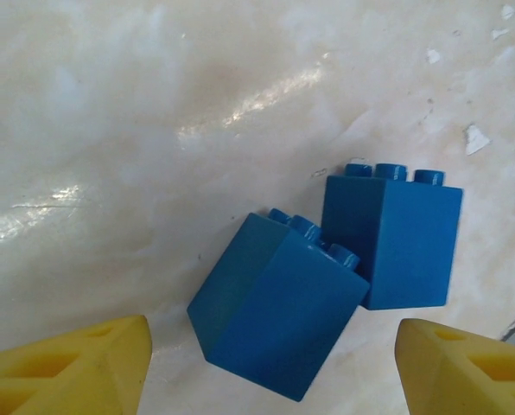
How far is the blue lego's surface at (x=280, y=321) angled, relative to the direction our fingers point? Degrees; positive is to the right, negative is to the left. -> 19
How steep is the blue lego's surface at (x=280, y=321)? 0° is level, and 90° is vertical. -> 4°
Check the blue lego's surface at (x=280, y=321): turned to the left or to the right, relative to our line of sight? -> right
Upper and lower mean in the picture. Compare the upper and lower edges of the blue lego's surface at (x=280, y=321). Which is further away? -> lower
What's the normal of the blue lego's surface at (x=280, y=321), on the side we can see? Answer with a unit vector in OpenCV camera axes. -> [0.26, 0.12, -0.96]
